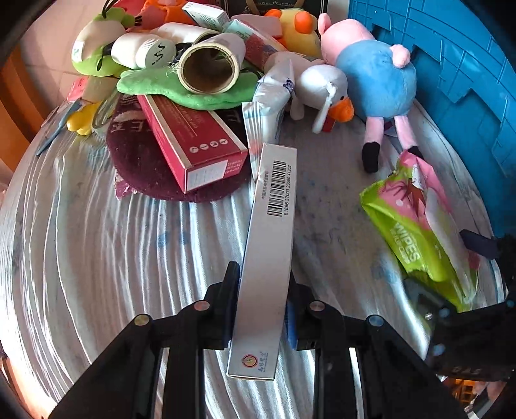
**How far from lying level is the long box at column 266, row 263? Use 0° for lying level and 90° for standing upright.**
1 deg

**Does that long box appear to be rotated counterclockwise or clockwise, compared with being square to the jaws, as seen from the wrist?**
Clockwise

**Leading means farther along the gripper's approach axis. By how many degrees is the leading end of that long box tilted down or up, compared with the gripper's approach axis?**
Up by 51 deg

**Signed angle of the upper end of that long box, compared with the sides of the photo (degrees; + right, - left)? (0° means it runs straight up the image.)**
7

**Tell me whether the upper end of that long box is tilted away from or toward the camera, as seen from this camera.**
Away

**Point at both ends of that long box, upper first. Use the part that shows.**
column 279, row 145 and column 250, row 380

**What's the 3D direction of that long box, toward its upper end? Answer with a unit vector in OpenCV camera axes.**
[0.13, -0.89, 0.44]

